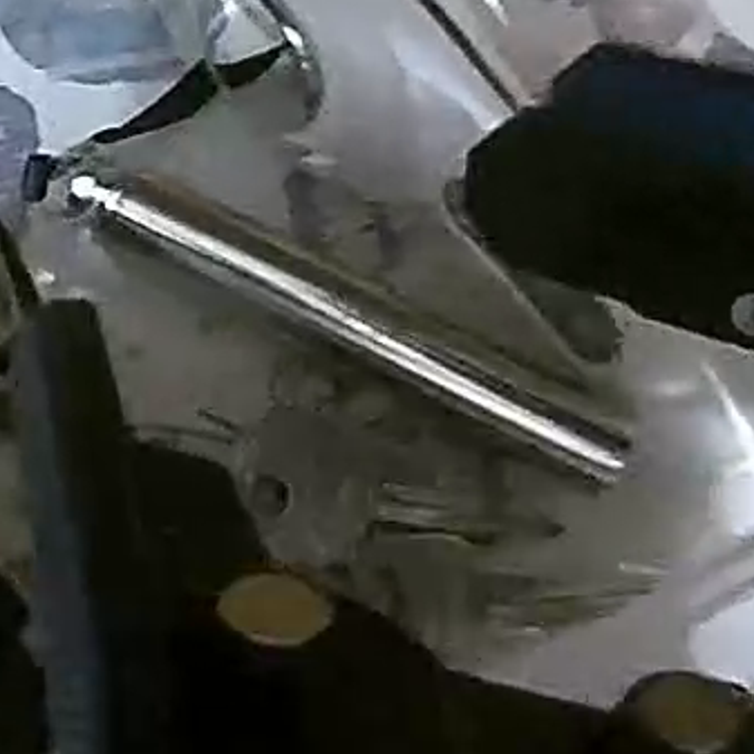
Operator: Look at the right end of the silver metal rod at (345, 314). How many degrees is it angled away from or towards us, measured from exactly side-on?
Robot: away by 4°
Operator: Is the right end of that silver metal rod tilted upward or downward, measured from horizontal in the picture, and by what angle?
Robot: down by 28°
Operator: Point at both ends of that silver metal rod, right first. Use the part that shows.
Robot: (627, 463) and (61, 161)
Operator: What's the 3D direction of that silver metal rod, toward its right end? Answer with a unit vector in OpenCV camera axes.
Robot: (0.87, 0.47, 0.11)
